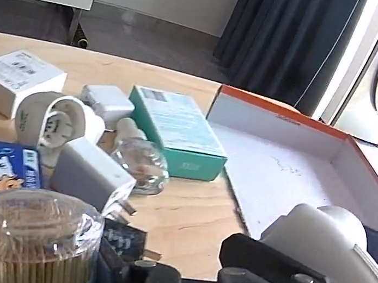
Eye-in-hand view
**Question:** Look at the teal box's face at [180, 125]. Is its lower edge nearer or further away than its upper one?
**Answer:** nearer

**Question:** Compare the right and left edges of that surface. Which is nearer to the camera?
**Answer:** left

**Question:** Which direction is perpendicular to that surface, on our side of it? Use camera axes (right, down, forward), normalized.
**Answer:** (0.43, -0.76, -0.48)

